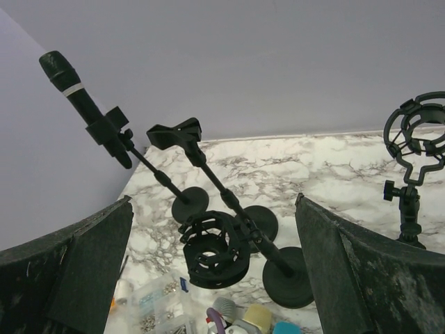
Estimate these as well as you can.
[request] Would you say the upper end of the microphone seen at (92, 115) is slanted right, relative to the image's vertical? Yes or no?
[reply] No
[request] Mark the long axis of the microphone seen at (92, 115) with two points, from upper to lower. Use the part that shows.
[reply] (46, 53) and (130, 167)
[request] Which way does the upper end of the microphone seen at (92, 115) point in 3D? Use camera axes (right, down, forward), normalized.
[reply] [-0.47, -0.80, -0.37]
